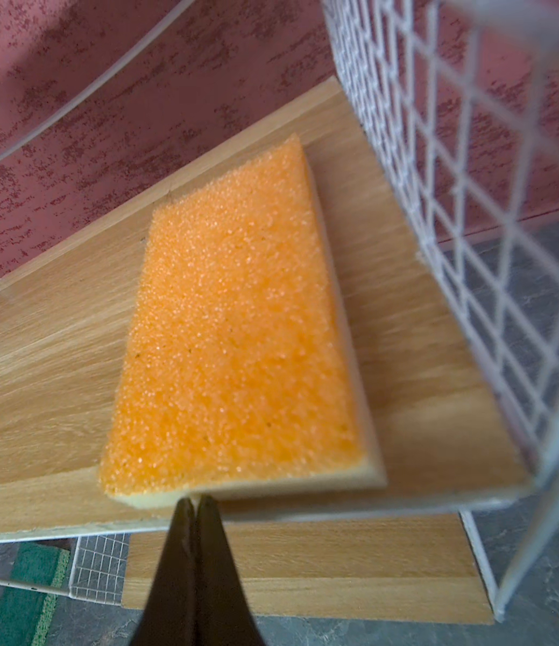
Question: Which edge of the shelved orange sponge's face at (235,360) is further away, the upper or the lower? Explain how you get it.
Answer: Normal (right, down, forward): x=-0.34, y=-0.52, z=-0.78
Result: Upper

